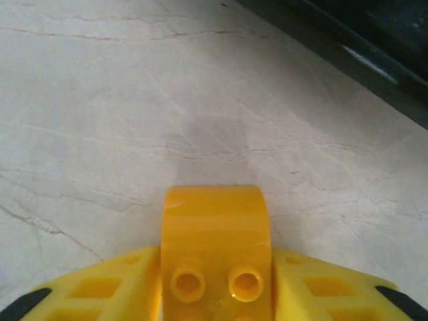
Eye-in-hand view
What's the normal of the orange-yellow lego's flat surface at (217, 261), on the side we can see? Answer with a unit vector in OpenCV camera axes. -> [0.03, -0.02, -1.00]
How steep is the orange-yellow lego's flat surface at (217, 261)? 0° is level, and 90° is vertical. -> 4 degrees
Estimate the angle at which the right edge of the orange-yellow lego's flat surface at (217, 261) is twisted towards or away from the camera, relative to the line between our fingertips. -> away by 1 degree
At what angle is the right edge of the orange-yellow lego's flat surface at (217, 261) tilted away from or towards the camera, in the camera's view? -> away by 3 degrees
